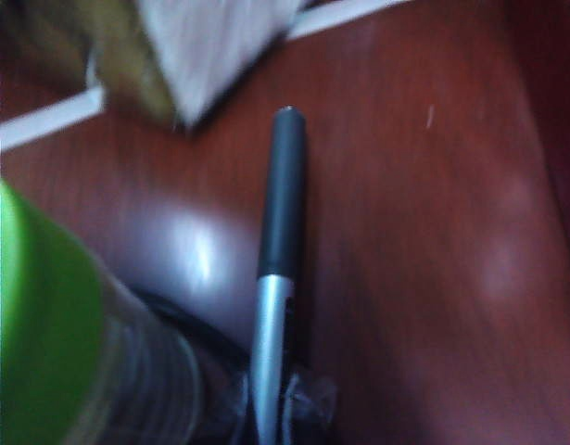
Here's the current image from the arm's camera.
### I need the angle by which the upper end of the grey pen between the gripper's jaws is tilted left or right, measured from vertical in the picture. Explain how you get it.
Ends: upper (x=292, y=107); lower (x=259, y=444)
Result: right by 5 deg

